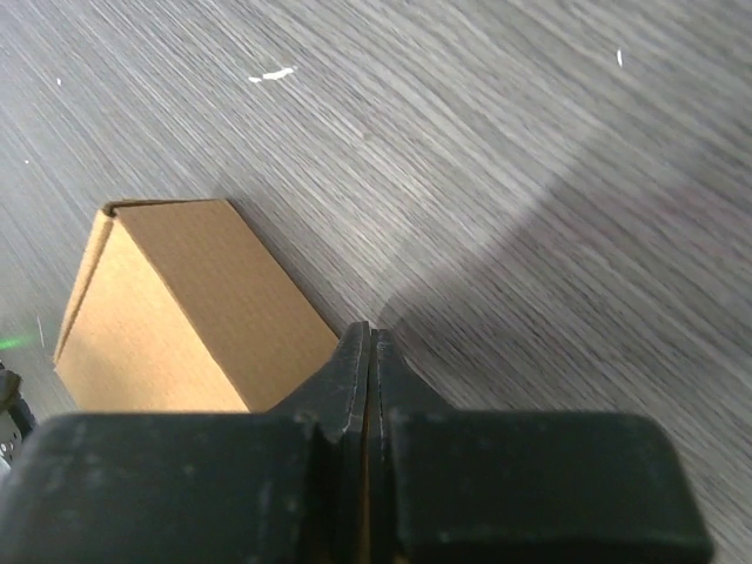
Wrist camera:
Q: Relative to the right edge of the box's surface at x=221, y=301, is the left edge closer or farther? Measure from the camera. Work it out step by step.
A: Normal (right, down, forward): (0.55, -0.62, -0.55)
Result: Closer.
